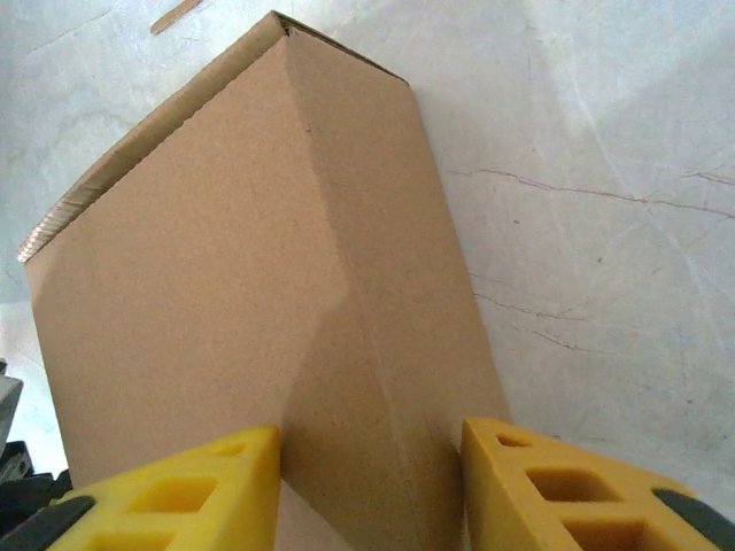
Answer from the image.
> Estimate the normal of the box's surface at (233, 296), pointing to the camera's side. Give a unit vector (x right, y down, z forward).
(-0.56, 0.11, -0.82)
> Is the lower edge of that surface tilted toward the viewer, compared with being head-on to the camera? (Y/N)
N
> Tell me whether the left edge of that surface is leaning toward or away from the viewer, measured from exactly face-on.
Away
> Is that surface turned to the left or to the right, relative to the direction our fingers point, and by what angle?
36° left
